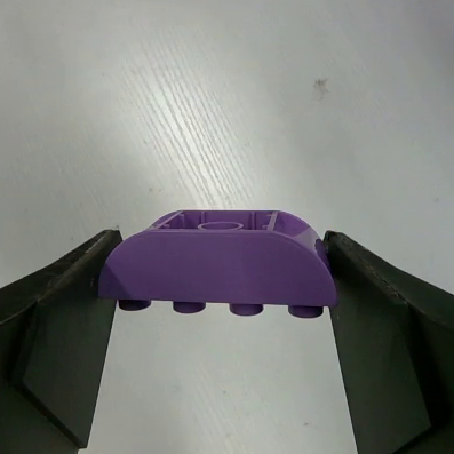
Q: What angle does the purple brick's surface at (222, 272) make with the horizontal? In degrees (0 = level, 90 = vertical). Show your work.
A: Normal (right, down, forward): (-0.14, 0.24, -0.96)
Up: (0.17, -0.18, -0.97)
Result: 31°
